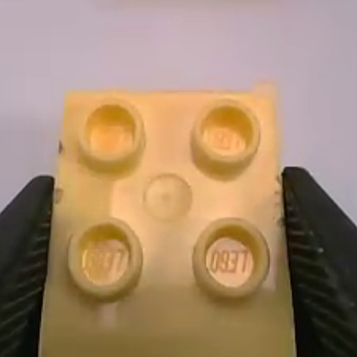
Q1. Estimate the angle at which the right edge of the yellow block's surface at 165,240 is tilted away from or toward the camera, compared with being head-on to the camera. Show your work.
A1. Normal (right, down, forward): x=0.06, y=-0.25, z=-0.97
Result: away by 2 deg

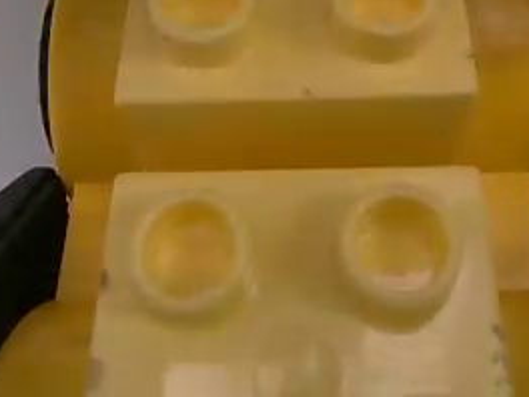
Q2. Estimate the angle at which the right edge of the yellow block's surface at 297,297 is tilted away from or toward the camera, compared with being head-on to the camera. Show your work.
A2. Normal (right, down, forward): x=-0.08, y=-0.30, z=-0.95
Result: toward by 2 deg

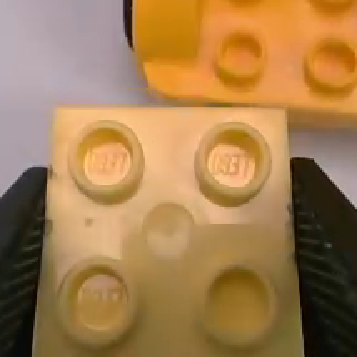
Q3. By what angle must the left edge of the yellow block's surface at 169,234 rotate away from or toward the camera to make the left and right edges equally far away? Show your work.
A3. Normal (right, down, forward): x=-0.04, y=-0.11, z=-0.99
Result: turn it toward the camera by 3 deg

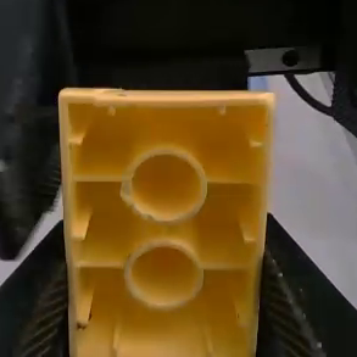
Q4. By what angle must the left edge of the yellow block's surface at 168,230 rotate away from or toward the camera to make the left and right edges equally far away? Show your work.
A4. Normal (right, down, forward): x=0.01, y=0.35, z=-0.94
Result: turn it toward the camera by 1 deg

